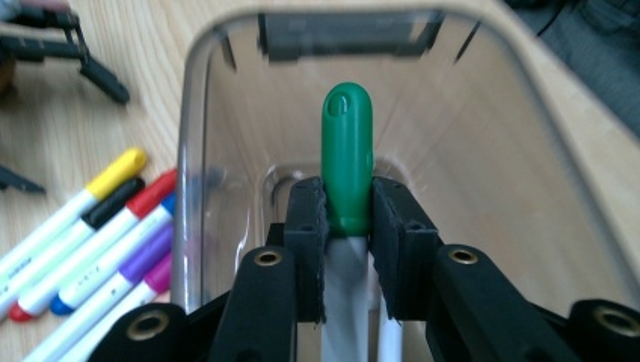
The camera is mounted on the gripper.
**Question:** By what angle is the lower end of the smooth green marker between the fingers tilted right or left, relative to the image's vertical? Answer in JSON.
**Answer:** {"direction": "left", "degrees": 1}

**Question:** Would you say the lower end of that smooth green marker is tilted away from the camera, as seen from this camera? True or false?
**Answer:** False

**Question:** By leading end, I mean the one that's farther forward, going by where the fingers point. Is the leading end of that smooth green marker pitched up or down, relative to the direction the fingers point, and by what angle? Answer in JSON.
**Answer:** {"direction": "up", "degrees": 66}

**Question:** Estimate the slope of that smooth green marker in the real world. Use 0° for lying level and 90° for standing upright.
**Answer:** 18 degrees

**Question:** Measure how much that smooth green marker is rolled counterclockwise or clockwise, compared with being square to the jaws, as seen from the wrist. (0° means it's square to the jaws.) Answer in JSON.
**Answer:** {"direction": "clockwise", "degrees": 1}

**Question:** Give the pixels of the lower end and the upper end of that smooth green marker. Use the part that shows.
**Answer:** (x=346, y=236) and (x=349, y=82)

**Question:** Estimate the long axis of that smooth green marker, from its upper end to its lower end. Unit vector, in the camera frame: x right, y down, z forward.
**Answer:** [-0.03, 0.99, -0.11]

